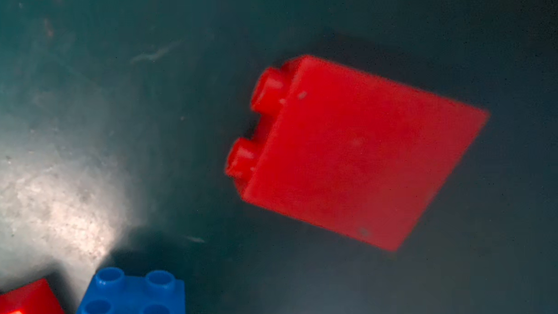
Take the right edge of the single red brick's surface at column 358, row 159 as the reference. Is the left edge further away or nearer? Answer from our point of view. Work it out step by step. Normal (right, down, forward): x=0.26, y=0.19, z=-0.95
Result: nearer
